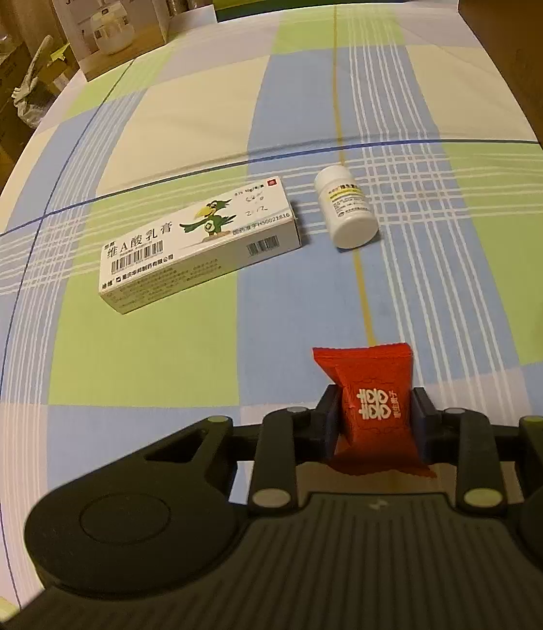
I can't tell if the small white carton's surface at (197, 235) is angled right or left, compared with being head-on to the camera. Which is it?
Left
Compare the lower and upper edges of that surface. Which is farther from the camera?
The upper edge
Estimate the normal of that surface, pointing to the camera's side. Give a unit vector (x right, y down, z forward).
[-0.23, -0.41, -0.88]
